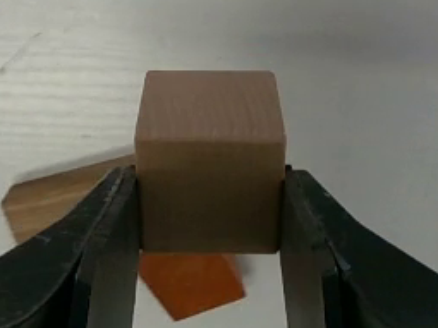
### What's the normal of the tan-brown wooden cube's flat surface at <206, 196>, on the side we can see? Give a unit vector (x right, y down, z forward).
(-0.01, 0.49, -0.87)

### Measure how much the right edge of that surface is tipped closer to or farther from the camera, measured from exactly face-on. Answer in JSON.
{"direction": "closer", "degrees": 2}

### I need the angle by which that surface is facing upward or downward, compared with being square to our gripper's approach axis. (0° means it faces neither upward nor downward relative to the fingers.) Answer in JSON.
{"direction": "up", "degrees": 26}

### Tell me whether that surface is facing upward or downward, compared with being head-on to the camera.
down

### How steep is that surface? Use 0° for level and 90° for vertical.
6 degrees

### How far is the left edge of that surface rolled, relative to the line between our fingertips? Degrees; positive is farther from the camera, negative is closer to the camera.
1

